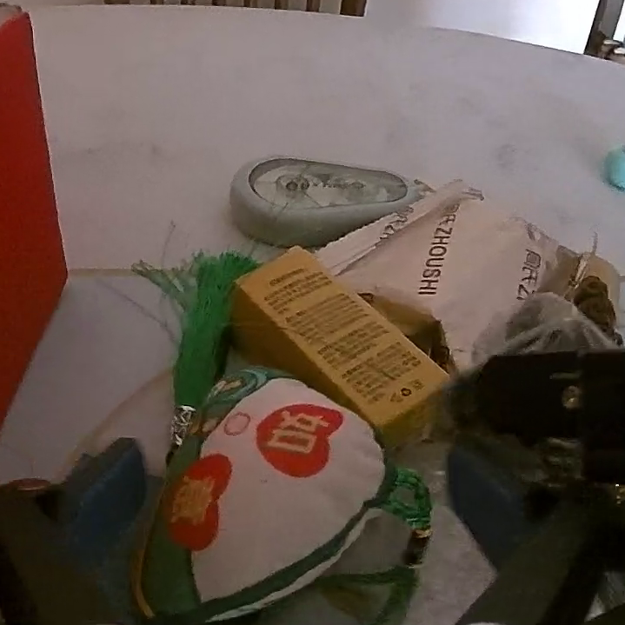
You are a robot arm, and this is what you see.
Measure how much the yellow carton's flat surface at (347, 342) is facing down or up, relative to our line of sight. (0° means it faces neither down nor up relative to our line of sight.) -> 38° up
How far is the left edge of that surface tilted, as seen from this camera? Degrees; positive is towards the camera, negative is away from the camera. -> 7
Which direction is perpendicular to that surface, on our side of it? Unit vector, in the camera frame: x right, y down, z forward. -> (0.06, -0.65, -0.76)
